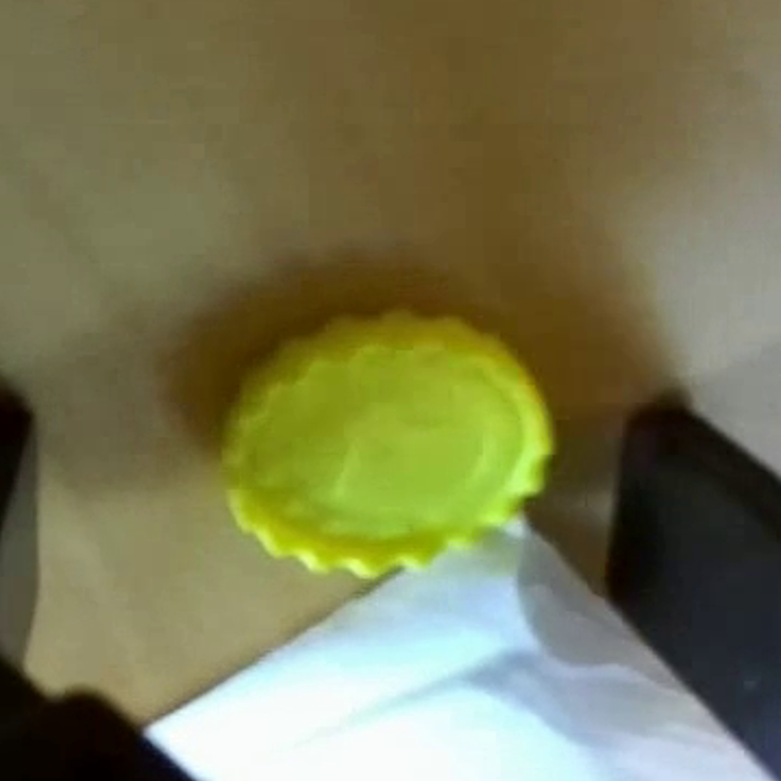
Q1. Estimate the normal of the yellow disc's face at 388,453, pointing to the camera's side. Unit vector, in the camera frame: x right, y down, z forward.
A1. x=0.13, y=0.57, z=-0.81

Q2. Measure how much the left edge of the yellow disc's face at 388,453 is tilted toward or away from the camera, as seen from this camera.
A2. 9° toward

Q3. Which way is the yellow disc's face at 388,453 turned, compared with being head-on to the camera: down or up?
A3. Down

